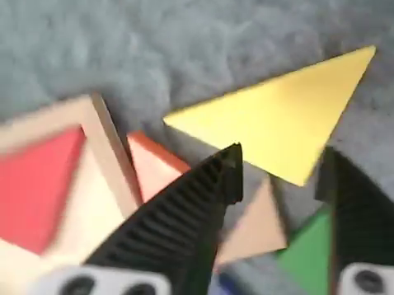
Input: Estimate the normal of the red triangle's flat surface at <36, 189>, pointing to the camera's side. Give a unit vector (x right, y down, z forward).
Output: [-0.24, 0.32, -0.92]
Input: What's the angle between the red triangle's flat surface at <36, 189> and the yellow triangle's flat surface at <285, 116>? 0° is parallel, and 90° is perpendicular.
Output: 1°
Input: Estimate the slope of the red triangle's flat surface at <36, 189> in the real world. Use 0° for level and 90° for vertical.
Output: 0°
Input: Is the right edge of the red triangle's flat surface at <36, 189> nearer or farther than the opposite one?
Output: nearer
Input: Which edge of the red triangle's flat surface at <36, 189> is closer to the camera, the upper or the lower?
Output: upper
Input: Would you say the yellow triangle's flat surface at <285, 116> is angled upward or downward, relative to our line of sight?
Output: down
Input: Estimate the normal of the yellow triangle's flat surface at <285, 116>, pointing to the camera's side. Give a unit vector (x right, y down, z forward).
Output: [-0.23, 0.30, -0.93]
